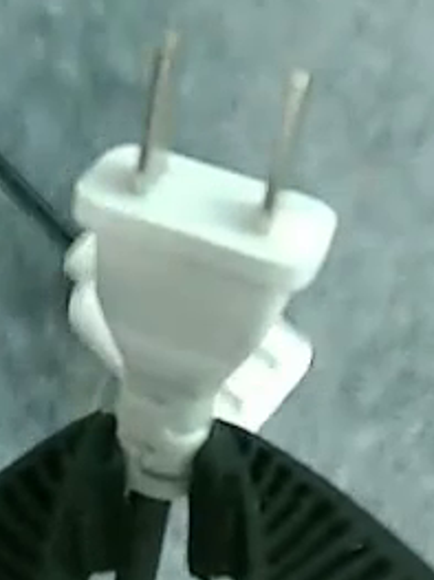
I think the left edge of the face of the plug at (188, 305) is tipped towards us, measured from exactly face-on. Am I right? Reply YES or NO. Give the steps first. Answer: Normal (right, down, forward): (-0.30, 0.58, -0.76)
Result: NO
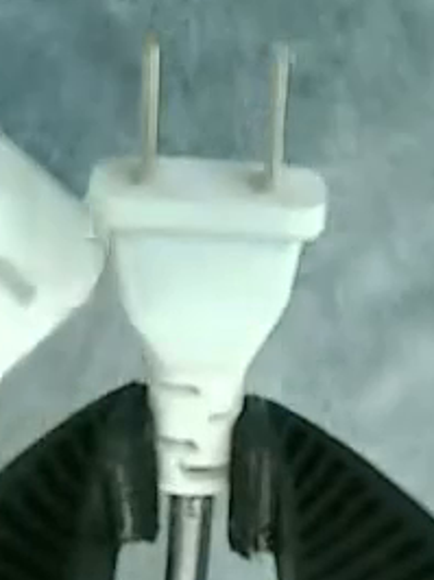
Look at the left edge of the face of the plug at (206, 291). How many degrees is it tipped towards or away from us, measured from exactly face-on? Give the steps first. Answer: Normal (right, down, forward): (-0.09, 0.56, -0.83)
Result: 7 degrees away from us.
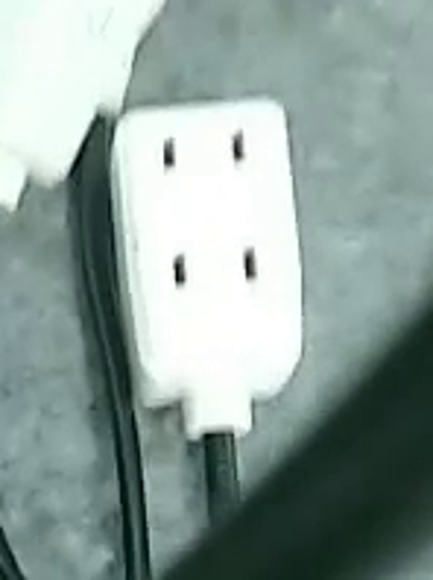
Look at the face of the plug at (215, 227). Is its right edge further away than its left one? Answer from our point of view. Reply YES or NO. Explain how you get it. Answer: Normal (right, down, forward): (0.14, -0.36, -0.92)
Result: YES
